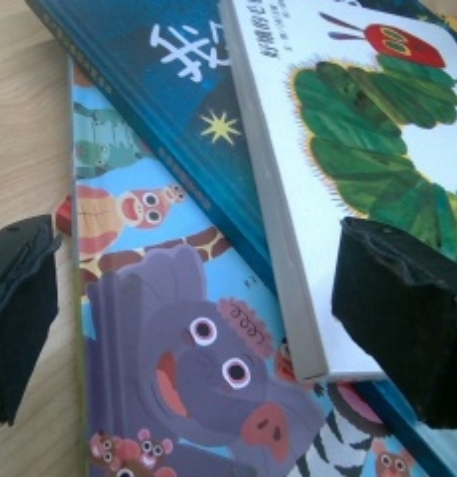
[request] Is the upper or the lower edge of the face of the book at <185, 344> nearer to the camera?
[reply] the lower edge
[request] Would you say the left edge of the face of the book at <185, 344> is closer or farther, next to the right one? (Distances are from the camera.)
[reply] closer
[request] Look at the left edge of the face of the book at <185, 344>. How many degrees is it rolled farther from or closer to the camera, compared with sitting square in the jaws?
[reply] closer to the camera by 14 degrees
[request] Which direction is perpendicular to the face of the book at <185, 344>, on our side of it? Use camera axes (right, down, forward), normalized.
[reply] (0.38, -0.46, -0.80)
